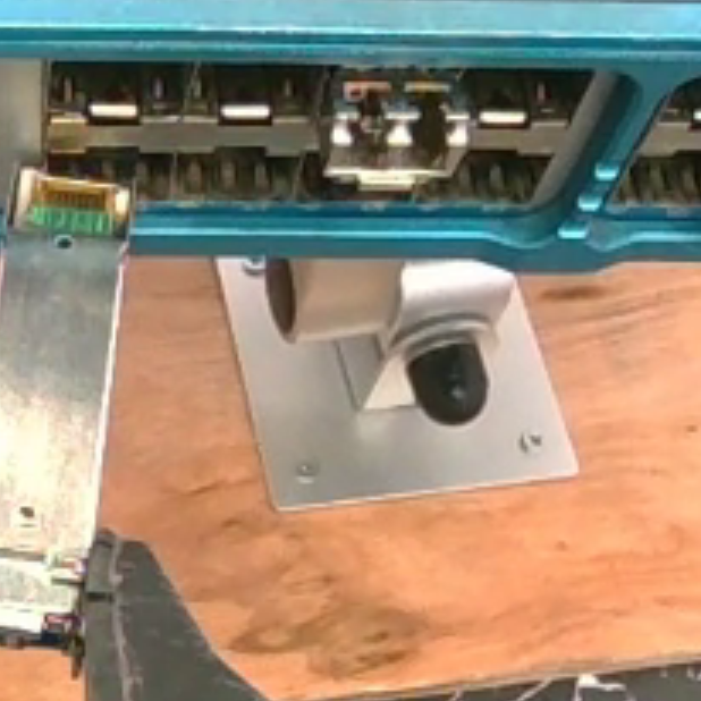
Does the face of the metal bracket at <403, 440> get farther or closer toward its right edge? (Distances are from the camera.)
Farther

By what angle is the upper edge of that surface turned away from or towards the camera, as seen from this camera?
Away by 26 degrees

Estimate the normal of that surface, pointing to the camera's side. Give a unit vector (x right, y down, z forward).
(0.23, -0.48, -0.85)

